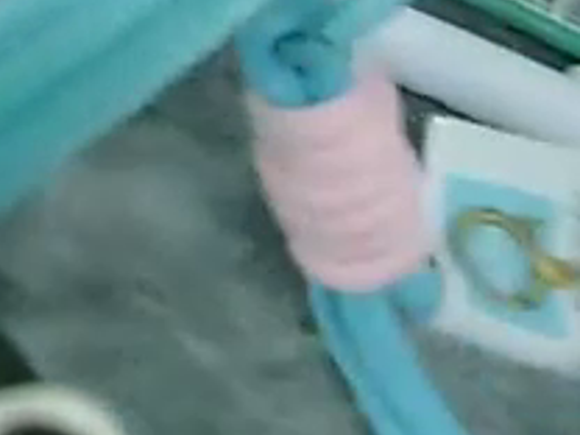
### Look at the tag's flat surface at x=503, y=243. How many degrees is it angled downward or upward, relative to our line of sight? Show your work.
Normal (right, down, forward): x=0.29, y=-0.38, z=-0.88
Result: Upward by 24°

